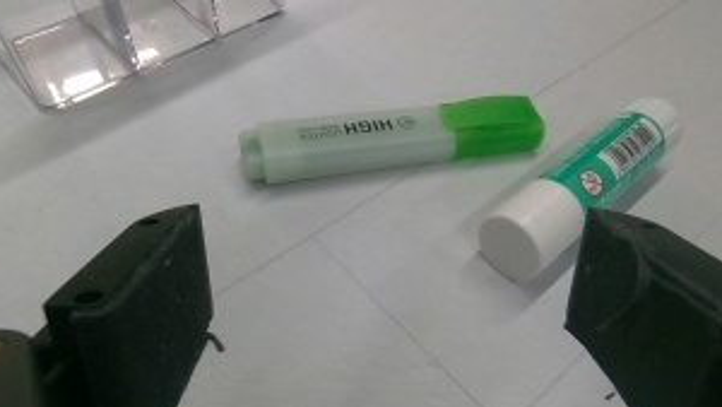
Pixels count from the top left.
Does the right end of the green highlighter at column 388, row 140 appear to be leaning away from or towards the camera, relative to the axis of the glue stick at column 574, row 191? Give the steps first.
Ends: right column 542, row 123; left column 241, row 156
Axis, left to right (right, down, forward): [0.97, -0.12, 0.21]
Other ends: right column 674, row 108; left column 490, row 262
Other axis, left to right: [0.74, -0.50, 0.44]
Result: towards
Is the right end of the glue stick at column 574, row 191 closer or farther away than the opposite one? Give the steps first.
Ends: right column 674, row 108; left column 490, row 262
Axis, left to right (right, down, forward): [0.74, -0.50, 0.44]
Result: farther away
